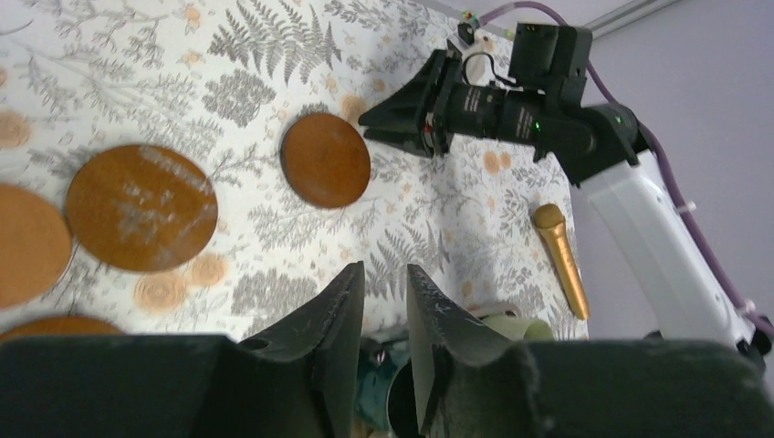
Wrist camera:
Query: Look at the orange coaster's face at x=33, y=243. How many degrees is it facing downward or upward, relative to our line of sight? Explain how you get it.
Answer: Normal (right, down, forward): x=0.59, y=-0.11, z=-0.80
Result: Upward by 4 degrees
